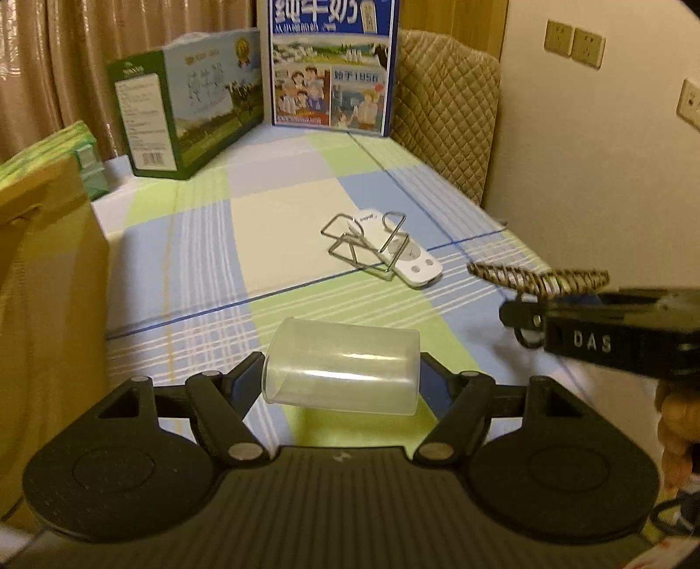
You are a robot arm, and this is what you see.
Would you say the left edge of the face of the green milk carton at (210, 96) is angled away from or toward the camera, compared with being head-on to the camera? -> Toward.
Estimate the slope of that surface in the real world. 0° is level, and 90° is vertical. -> 90°.
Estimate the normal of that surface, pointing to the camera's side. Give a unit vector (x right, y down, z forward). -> x=0.97, y=0.20, z=-0.13
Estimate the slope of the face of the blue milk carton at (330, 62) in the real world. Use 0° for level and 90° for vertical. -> 90°.
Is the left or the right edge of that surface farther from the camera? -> Left.
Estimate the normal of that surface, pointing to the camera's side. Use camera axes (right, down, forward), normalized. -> x=-0.24, y=0.69, z=-0.68
